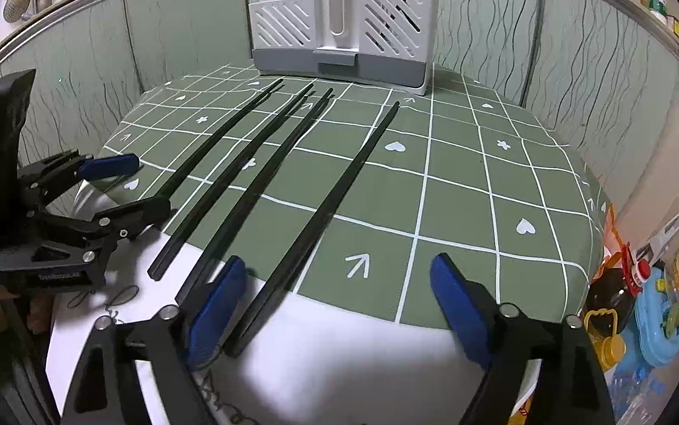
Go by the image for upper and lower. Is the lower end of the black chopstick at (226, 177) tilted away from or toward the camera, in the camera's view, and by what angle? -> Toward by 42 degrees
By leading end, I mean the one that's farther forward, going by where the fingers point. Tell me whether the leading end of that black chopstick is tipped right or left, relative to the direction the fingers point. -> Right
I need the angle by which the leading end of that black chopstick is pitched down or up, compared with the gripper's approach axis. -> Up by 30 degrees
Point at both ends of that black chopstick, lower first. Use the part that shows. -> (151, 278) and (314, 85)
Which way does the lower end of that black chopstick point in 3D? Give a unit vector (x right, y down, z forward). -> [-0.29, 0.72, -0.63]
